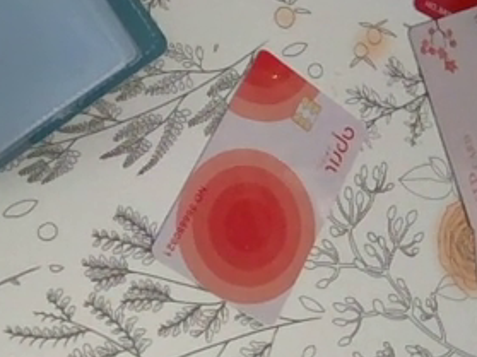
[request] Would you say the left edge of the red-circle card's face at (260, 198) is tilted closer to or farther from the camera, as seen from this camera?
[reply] Closer.
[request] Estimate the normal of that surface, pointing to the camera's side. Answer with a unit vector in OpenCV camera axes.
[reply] [0.46, -0.06, -0.89]
